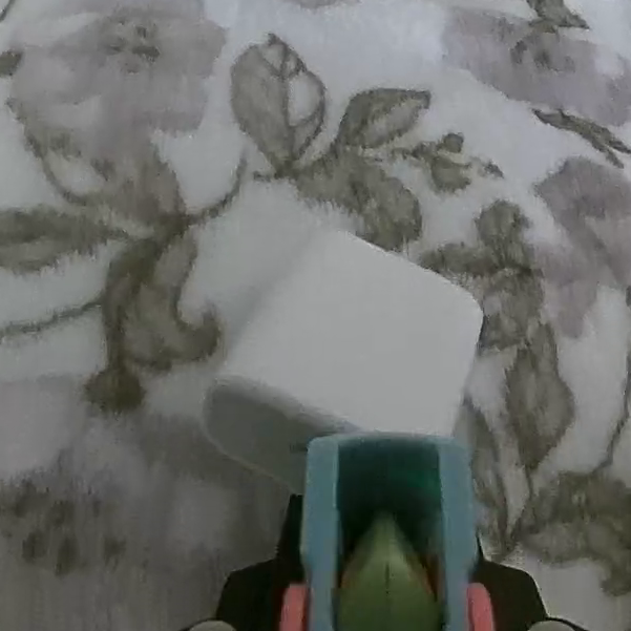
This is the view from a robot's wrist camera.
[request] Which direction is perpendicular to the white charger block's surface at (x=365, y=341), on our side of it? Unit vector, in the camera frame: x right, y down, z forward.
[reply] [0.20, -0.57, -0.80]
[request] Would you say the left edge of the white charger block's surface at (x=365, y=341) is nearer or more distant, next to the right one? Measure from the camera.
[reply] nearer
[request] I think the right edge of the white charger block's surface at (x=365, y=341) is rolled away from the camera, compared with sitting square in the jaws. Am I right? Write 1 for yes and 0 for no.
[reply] 1
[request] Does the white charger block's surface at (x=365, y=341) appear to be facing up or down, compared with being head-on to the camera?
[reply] up
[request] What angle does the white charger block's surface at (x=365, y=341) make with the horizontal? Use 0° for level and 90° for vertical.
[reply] 11 deg
